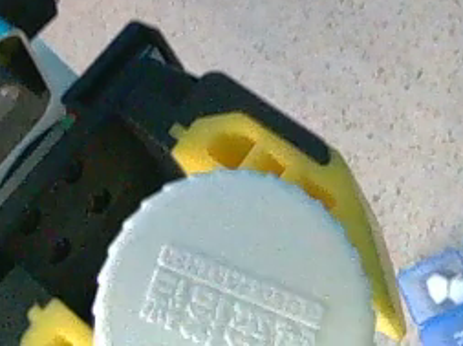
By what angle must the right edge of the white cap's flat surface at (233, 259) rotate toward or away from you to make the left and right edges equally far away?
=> Turn it toward me by 4 degrees.
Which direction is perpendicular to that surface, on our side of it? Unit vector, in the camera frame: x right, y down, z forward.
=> [0.07, -0.21, -0.98]
